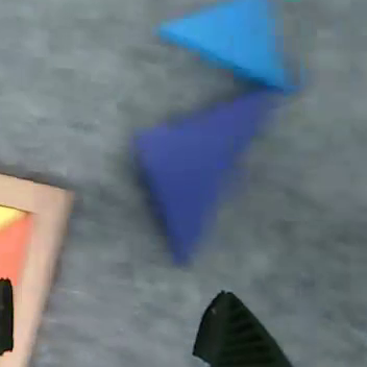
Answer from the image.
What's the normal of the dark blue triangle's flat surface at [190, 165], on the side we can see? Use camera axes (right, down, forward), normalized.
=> [0.30, 0.04, -0.95]
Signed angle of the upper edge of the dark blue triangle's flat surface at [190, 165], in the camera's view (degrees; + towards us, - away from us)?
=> 0
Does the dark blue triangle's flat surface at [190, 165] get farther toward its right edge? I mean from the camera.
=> yes
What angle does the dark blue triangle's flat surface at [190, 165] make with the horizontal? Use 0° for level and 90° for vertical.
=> 0°
